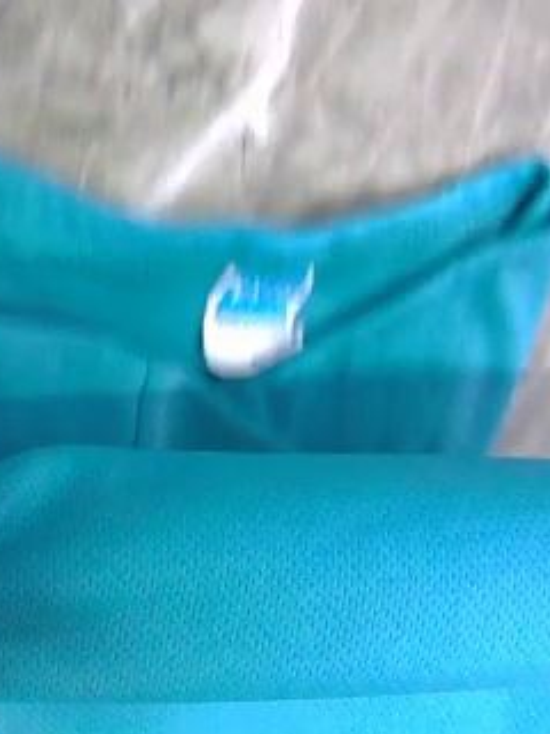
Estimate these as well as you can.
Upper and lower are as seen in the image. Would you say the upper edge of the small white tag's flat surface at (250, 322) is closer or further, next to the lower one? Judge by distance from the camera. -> closer
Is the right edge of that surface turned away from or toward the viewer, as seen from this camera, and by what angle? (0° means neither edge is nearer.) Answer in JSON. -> {"direction": "away", "degrees": 41}
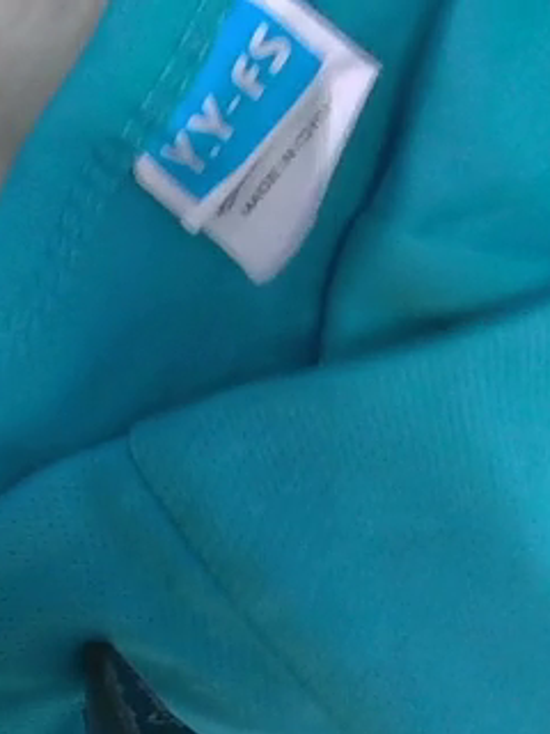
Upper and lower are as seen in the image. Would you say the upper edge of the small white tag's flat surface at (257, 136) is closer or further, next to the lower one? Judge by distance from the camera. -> closer
